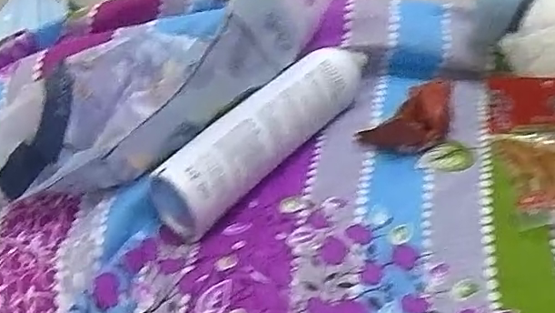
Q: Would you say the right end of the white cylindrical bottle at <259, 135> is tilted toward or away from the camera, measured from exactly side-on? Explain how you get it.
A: Ends: right <364, 55>; left <160, 222>
Axis, left to right (right, down, forward): (0.65, -0.52, 0.55)
Result: away
